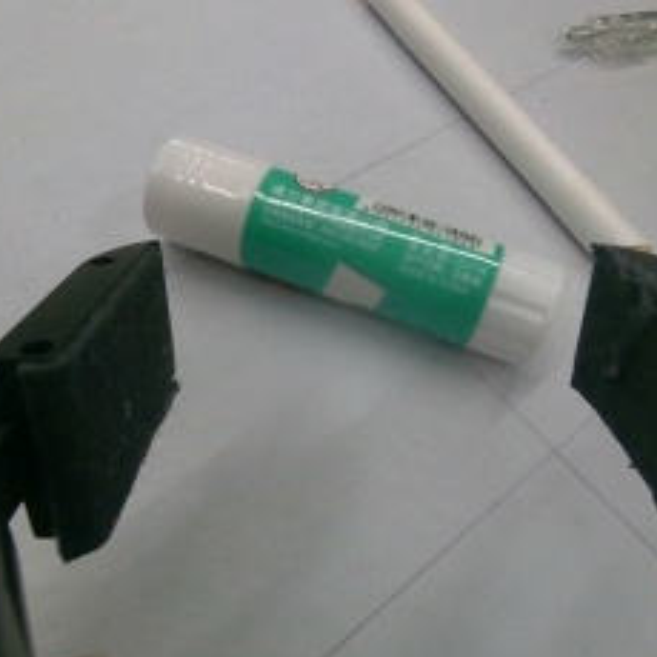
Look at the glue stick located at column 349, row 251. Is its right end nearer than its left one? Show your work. Ends: right column 546, row 325; left column 147, row 176
Axis, left to right (right, down, forward): [0.92, 0.36, -0.14]
Result: Yes
